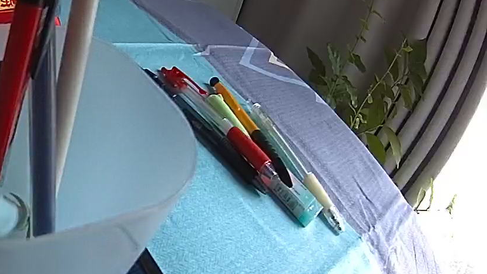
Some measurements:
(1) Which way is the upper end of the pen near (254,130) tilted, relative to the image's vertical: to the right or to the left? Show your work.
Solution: Ends: upper (211,78); lower (293,185)
Result: Left
